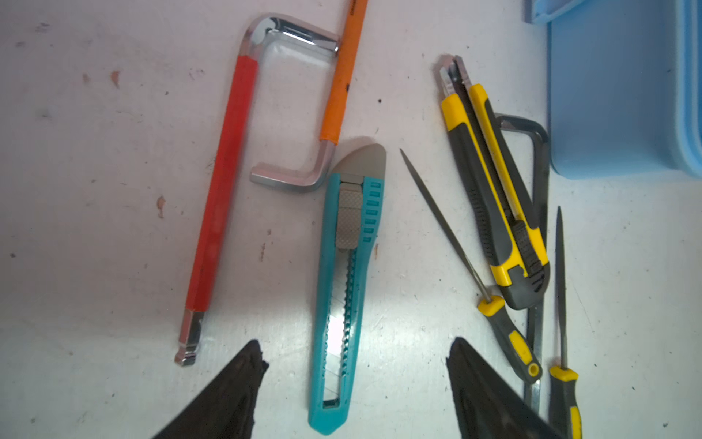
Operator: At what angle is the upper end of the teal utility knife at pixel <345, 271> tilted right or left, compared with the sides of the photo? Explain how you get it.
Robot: Ends: upper <363, 141>; lower <322, 434>
Result: Right by 8°.
